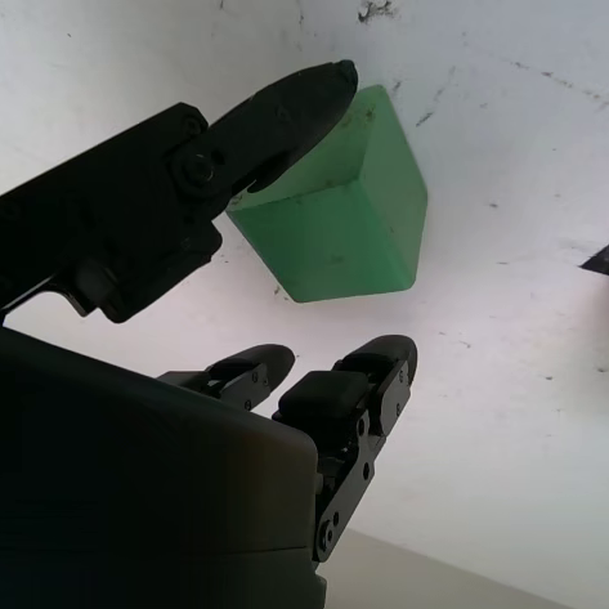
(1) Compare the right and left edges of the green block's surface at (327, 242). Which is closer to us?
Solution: right
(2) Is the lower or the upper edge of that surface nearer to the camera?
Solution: upper
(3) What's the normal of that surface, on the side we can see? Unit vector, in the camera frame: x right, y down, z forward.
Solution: (-0.23, 0.78, -0.58)
